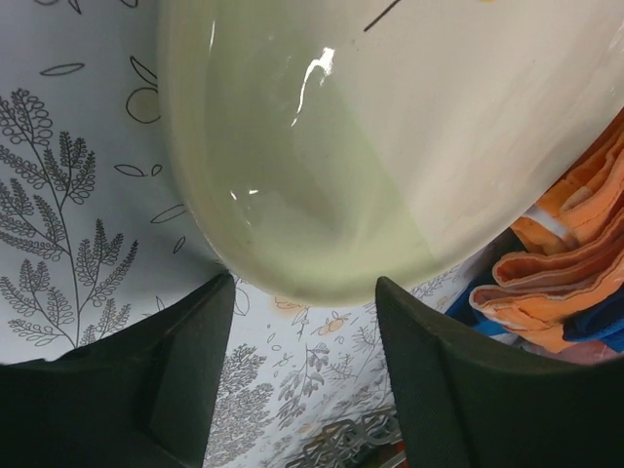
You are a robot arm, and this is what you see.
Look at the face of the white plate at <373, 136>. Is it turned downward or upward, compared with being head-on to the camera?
Down.
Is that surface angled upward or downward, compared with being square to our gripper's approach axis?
Up.
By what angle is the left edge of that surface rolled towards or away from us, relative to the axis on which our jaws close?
28° towards.
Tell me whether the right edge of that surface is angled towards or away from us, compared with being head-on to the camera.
Away.
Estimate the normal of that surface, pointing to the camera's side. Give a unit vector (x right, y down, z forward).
[0.48, 0.58, -0.66]
